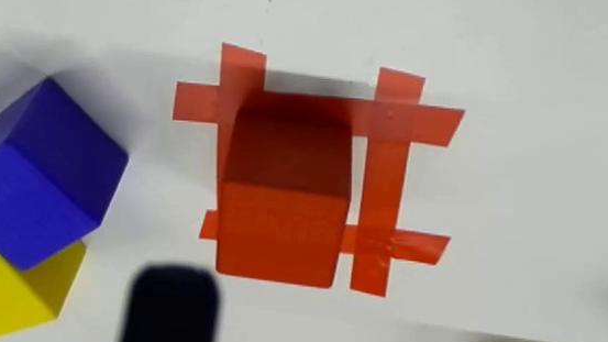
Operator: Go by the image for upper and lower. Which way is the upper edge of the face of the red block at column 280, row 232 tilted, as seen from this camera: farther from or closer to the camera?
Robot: closer
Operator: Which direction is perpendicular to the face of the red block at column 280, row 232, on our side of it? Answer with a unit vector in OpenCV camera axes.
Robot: [-0.06, 0.62, -0.79]
